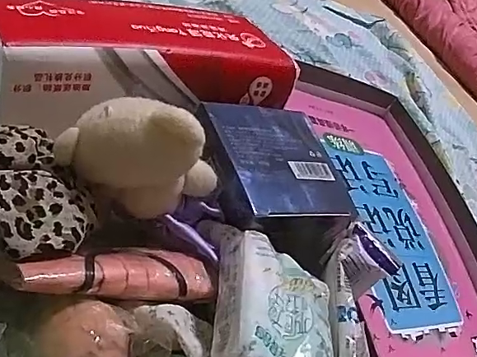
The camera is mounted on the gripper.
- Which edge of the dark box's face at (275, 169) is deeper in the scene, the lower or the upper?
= upper
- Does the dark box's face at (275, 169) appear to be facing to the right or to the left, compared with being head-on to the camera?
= right
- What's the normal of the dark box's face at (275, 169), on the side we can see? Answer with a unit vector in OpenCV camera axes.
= [0.44, -0.62, -0.65]
